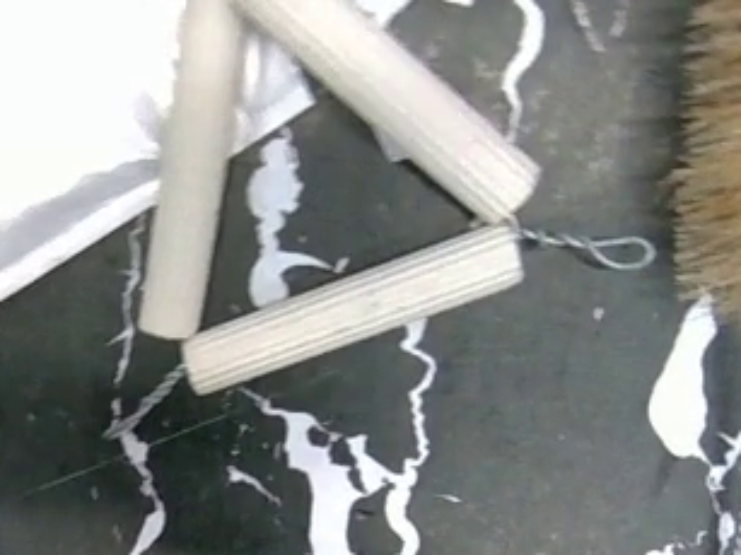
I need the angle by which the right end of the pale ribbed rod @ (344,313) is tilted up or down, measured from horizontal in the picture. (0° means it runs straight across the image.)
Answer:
20° up
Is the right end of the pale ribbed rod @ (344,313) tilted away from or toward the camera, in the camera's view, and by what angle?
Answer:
2° toward
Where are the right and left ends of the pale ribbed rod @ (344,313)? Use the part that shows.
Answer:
(520,250) and (185,369)
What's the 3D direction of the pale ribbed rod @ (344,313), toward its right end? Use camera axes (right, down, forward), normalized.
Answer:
(0.95, -0.31, 0.00)
